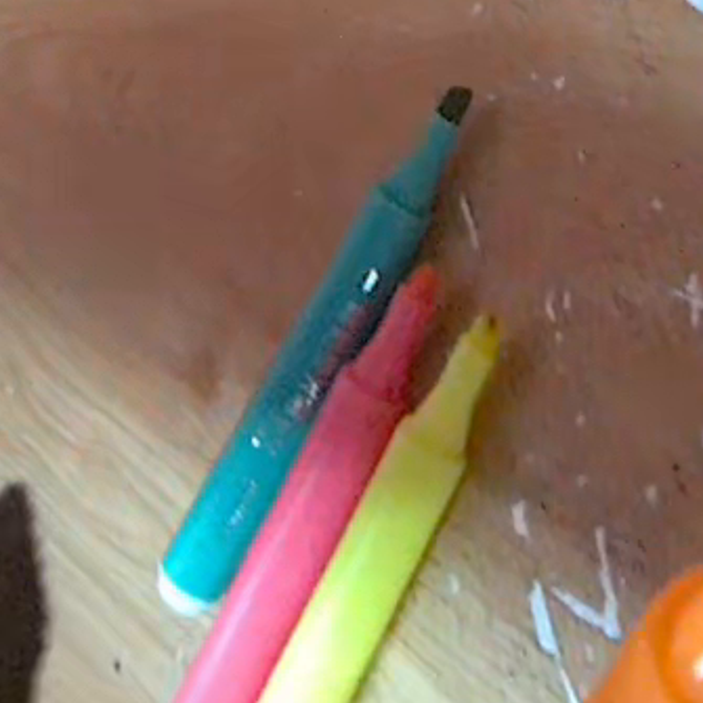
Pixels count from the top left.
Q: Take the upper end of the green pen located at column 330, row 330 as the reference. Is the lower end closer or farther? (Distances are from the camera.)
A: Farther
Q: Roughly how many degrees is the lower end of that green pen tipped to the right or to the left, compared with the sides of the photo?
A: To the left by 30 degrees
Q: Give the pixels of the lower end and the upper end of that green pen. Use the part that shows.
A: column 172, row 605 and column 468, row 90
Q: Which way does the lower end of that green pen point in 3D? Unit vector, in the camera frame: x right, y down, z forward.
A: (-0.51, 0.79, 0.35)
